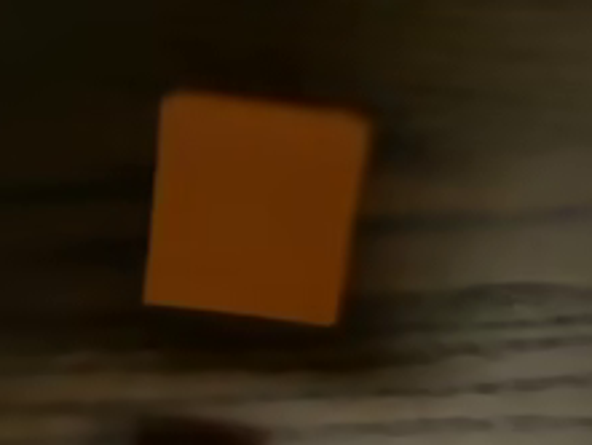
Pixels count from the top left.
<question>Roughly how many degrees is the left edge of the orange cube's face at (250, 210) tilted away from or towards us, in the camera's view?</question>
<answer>3 deg towards</answer>
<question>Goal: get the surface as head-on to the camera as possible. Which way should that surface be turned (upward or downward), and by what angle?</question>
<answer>turn it 8 deg up</answer>
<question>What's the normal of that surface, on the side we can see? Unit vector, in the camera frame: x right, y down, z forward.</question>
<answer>(0.09, 0.15, -0.98)</answer>
